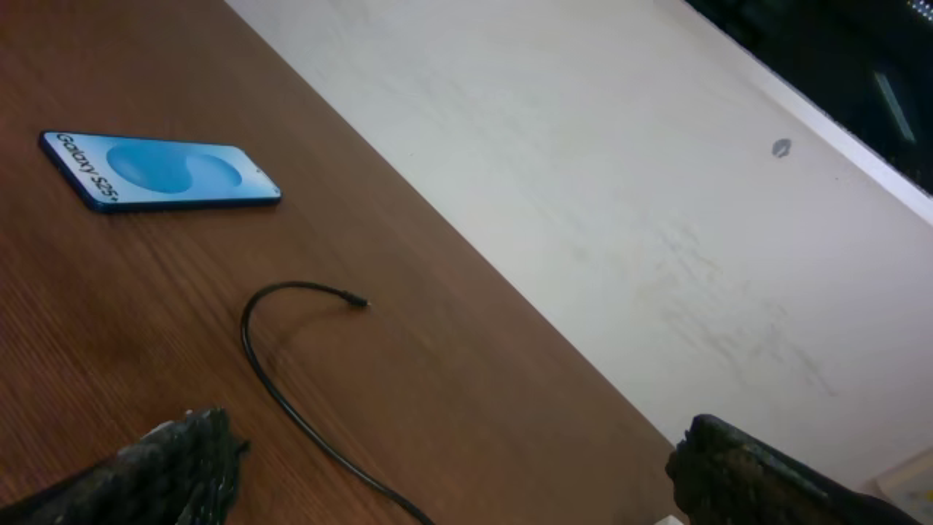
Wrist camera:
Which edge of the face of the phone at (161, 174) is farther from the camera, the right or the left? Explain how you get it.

Normal (right, down, forward): (0.59, -0.71, -0.38)
Result: right

